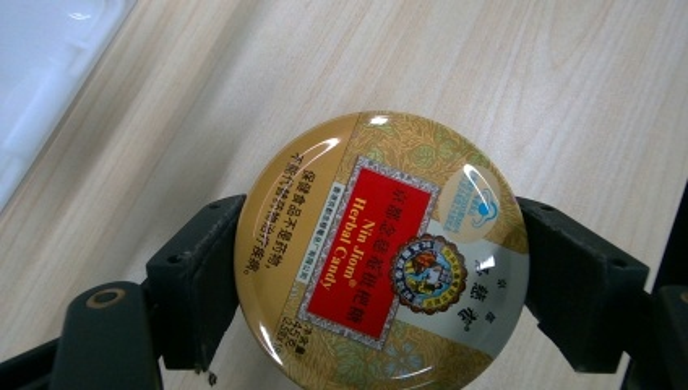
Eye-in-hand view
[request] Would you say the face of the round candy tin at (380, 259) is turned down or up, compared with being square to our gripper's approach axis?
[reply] Up.
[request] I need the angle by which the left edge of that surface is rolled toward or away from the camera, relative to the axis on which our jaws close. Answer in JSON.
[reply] {"direction": "none", "degrees": 0}
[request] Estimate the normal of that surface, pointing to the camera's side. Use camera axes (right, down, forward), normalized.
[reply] x=-0.01, y=-0.06, z=-1.00
